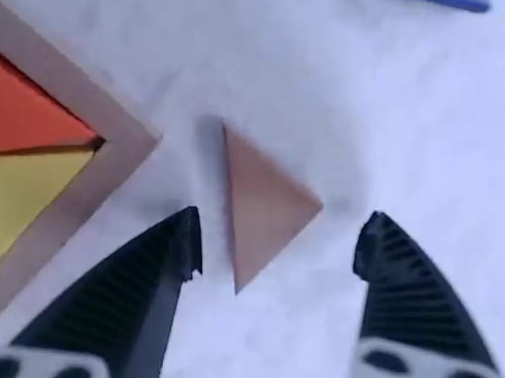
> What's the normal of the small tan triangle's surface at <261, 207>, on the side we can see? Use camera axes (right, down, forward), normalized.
x=0.12, y=0.38, z=-0.92
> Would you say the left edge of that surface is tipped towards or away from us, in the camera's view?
Towards
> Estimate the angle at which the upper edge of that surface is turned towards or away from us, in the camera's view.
25 deg towards
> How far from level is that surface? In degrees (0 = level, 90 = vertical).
1 deg
